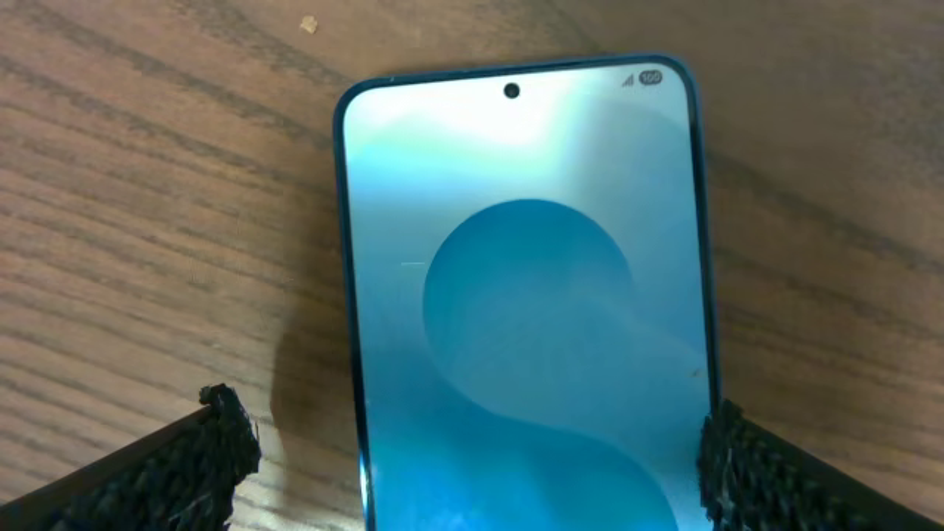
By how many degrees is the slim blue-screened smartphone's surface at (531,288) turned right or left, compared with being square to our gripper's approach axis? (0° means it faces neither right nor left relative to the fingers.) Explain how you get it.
Normal (right, down, forward): [-0.06, -0.02, -1.00]
Fingers: [0.01, -0.44, 0.90]
Result: Left by 3 degrees

